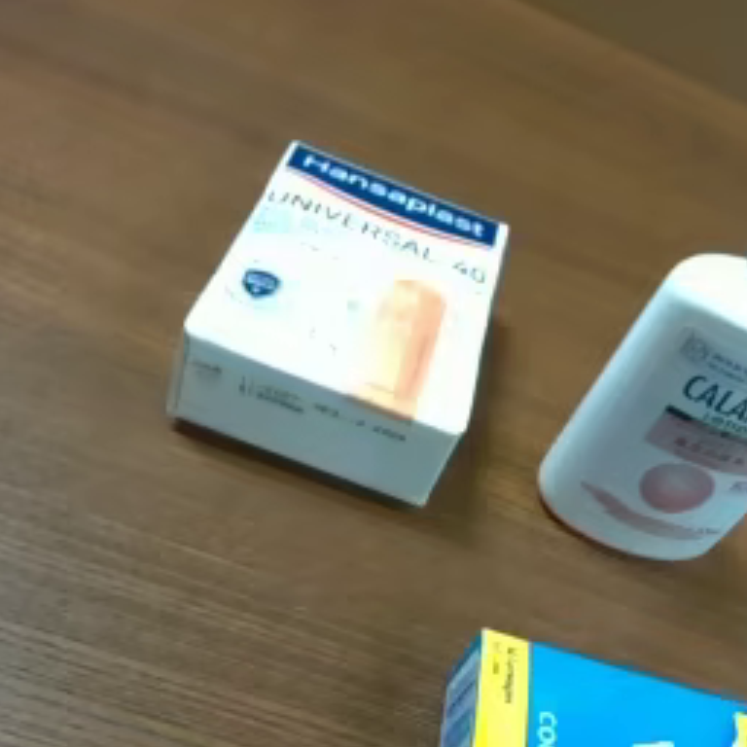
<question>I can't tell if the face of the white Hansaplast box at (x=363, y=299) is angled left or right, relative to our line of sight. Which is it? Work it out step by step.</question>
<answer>Normal (right, down, forward): (0.26, -0.68, -0.69)
Result: right</answer>
